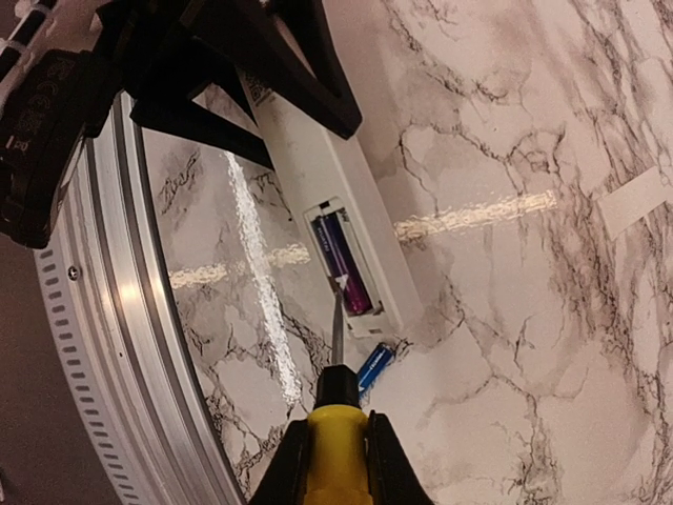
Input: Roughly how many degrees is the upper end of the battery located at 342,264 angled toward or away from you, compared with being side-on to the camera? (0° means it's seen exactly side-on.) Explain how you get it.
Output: Ends: upper 320,216; lower 364,313
Axis, lower to upper (right, down, forward): [-0.41, -0.91, -0.02]
Result: 3 deg toward.
